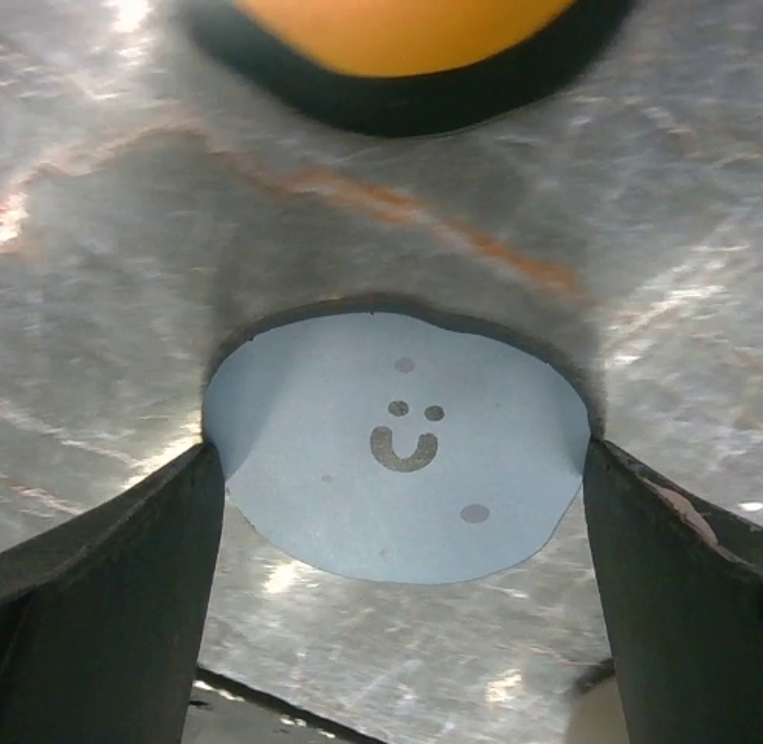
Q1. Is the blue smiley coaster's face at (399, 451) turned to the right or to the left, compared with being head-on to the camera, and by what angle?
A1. 2° left

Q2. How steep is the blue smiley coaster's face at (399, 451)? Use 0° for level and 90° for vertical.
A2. 3°

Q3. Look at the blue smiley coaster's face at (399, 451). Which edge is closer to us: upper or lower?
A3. upper

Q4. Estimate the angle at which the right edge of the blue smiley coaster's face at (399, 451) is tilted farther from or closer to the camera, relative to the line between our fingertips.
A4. 1° closer

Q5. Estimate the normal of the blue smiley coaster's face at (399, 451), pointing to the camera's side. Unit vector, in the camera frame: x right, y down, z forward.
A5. x=-0.05, y=0.59, z=-0.80

